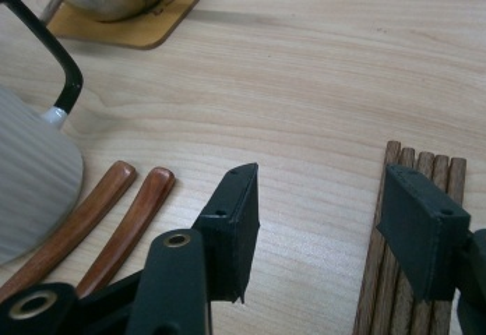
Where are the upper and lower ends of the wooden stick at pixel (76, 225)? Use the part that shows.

(130, 165) and (5, 302)

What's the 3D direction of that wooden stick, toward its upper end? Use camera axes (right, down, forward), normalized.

[0.54, -0.77, 0.33]

